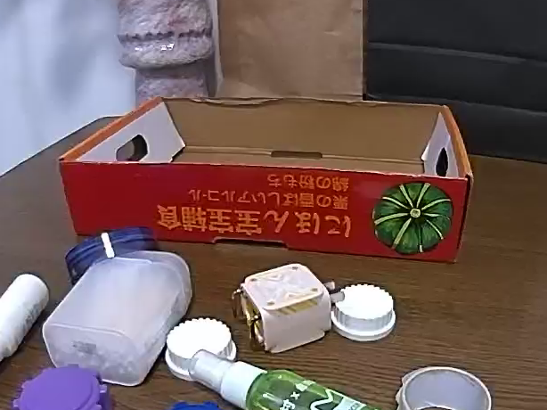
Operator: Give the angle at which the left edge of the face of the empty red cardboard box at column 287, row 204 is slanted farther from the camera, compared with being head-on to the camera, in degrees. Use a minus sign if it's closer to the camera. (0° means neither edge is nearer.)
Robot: 11
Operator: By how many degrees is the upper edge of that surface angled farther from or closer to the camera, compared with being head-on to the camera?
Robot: Closer by 27 deg
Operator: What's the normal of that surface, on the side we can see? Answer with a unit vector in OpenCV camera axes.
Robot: x=-0.19, y=0.45, z=-0.87
